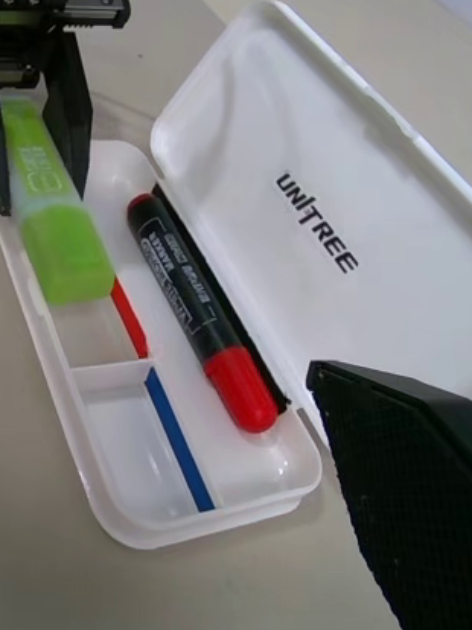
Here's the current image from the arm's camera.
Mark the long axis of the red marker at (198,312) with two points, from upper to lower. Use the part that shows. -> (135,198) and (262,431)
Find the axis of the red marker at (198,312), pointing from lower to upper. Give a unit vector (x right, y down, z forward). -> x=-0.45, y=-0.79, z=0.41
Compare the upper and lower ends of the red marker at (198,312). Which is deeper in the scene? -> the upper end
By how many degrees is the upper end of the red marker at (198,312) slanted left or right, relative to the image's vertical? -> 29 degrees left
